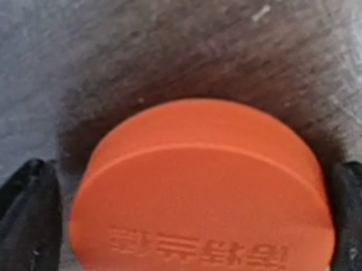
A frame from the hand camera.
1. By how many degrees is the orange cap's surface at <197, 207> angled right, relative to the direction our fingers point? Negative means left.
-3
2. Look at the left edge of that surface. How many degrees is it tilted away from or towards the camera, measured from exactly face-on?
away from the camera by 2 degrees
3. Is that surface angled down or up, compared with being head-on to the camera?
down
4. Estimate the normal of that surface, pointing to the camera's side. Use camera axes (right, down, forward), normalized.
[-0.07, 0.41, -0.91]
